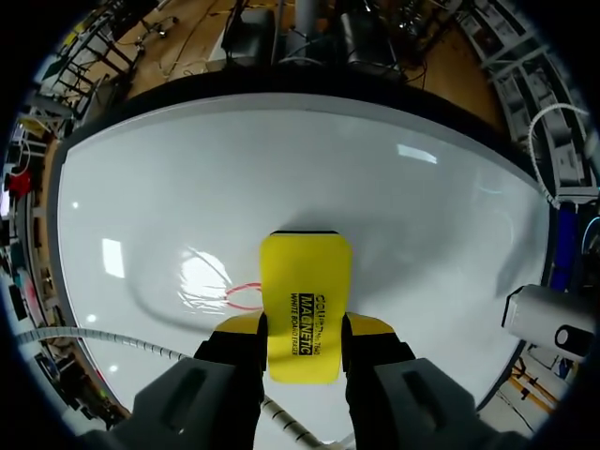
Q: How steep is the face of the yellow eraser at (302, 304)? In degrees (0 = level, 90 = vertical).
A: 3 degrees.
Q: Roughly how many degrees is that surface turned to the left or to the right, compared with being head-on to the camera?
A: 3 degrees to the left.
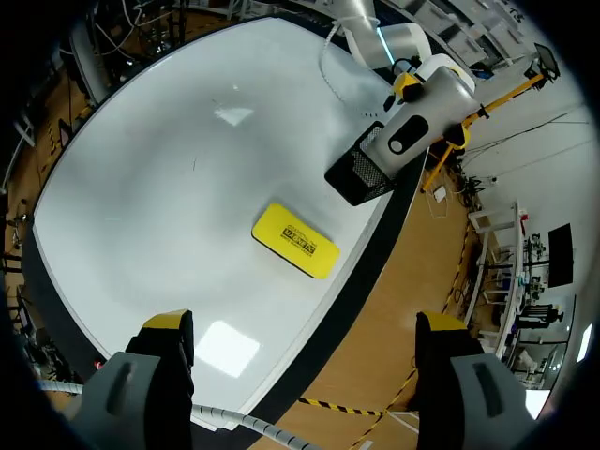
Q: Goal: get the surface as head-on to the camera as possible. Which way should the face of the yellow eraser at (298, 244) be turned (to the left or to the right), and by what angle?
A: Turn it 16 degrees to the left.
